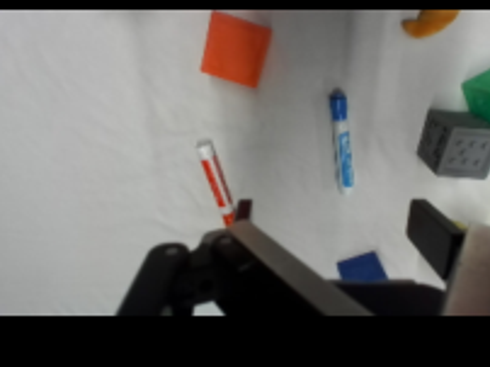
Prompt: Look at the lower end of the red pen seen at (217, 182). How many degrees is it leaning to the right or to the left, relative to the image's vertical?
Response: right by 21 degrees

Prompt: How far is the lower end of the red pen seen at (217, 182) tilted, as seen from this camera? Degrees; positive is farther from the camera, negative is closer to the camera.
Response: 18

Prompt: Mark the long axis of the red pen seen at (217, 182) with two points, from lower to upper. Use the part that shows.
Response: (232, 223) and (201, 141)

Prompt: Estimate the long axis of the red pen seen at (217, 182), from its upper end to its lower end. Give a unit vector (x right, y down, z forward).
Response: [0.31, 0.89, 0.34]

